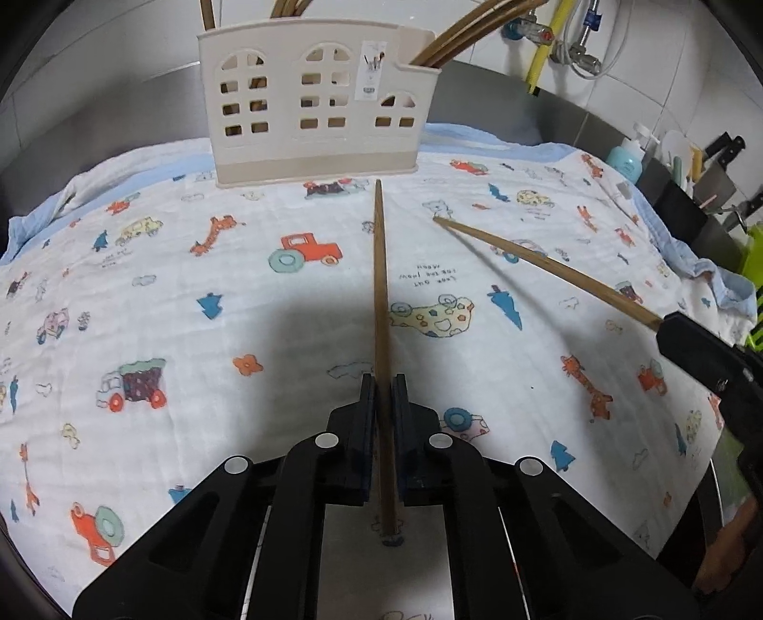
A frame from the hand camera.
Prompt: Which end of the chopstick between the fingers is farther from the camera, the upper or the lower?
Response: Upper

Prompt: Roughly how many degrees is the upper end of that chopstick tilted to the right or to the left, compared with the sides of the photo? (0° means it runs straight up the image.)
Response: Left by 2°

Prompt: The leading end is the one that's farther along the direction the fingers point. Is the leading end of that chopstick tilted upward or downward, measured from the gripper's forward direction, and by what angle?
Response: Up by 40°

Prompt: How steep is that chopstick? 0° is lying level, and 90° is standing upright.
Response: 1°

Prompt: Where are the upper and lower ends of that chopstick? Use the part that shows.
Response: column 377, row 180 and column 388, row 535

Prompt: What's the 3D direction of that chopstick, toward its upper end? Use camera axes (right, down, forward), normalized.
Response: [-0.03, -0.82, 0.57]

